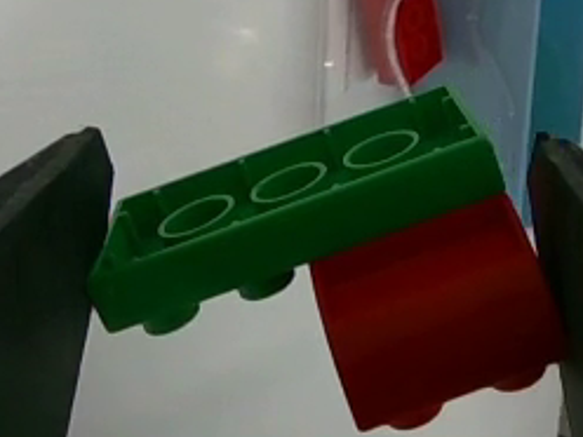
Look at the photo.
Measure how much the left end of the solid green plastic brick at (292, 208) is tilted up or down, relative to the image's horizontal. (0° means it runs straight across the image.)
22° down
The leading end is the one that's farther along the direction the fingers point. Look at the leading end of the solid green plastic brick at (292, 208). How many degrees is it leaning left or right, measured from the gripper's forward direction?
71° right
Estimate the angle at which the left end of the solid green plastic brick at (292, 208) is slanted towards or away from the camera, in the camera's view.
4° away from the camera
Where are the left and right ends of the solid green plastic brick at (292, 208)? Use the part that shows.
(89, 291) and (484, 129)
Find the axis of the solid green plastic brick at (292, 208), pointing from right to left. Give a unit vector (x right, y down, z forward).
[-0.93, 0.37, 0.07]
